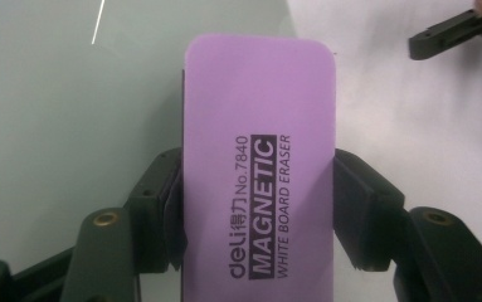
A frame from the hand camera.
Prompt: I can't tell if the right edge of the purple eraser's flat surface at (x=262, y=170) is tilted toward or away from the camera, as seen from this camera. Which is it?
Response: Away.

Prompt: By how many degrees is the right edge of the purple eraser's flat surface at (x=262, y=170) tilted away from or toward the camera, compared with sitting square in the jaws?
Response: Away by 6°.

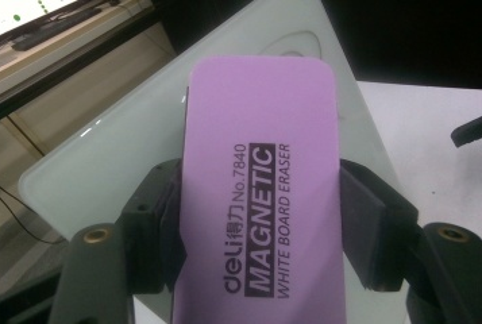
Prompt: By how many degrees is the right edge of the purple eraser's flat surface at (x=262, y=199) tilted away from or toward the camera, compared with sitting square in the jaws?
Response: Away by 1°.

